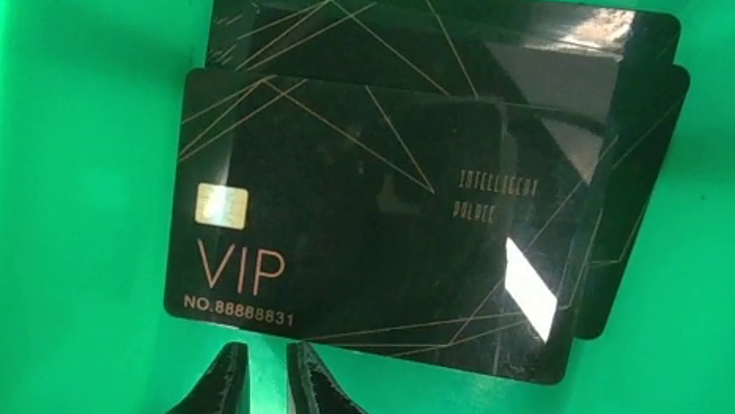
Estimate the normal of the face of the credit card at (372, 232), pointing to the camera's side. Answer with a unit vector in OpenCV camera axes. (-0.09, 0.05, -0.99)
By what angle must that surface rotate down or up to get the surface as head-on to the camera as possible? turn it up by 5 degrees
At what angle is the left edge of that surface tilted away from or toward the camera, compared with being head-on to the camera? away by 5 degrees
